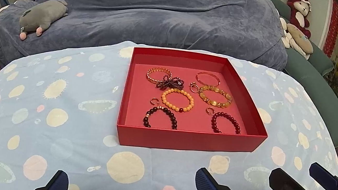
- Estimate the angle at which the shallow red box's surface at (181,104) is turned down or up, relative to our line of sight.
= Up by 46°
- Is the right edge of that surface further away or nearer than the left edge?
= Further away
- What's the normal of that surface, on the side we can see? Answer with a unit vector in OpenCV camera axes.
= [0.14, -0.74, -0.66]
